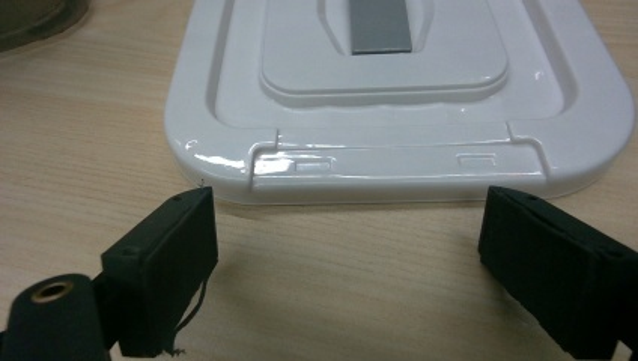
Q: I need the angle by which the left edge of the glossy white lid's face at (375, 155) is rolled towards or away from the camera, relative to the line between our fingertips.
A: away from the camera by 4°
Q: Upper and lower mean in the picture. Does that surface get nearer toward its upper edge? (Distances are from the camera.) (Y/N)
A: N
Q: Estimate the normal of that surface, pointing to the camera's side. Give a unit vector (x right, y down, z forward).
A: [-0.05, -0.49, -0.87]
